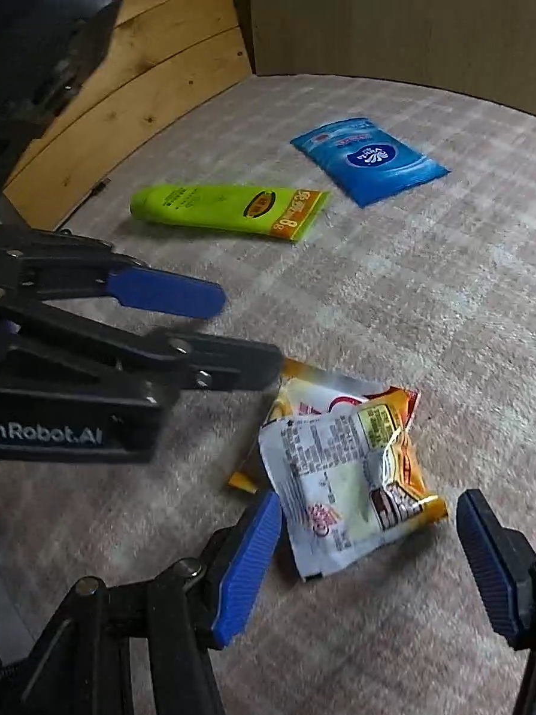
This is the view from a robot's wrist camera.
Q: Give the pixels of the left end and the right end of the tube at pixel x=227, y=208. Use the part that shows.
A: x=130, y=204 and x=325, y=220
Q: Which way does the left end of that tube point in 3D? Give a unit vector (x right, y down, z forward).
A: [-0.89, -0.25, 0.37]
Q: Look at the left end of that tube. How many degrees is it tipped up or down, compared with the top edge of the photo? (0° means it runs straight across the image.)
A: up by 5 degrees
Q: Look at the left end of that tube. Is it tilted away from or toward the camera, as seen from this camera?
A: away
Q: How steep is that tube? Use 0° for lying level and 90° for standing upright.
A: 7 degrees
